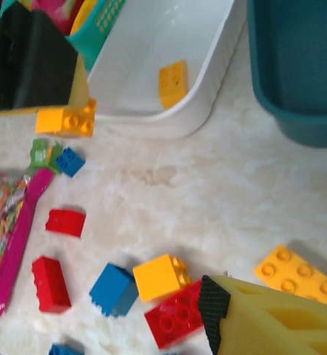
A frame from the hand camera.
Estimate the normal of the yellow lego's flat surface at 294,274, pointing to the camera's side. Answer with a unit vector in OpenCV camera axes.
x=-0.44, y=-0.42, z=-0.79

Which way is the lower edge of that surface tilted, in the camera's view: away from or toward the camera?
toward the camera

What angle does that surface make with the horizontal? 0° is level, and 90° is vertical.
3°

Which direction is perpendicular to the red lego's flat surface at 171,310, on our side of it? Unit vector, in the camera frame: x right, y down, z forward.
x=-0.42, y=-0.41, z=-0.81

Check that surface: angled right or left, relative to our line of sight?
left

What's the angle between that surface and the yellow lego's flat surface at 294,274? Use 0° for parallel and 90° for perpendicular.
2°

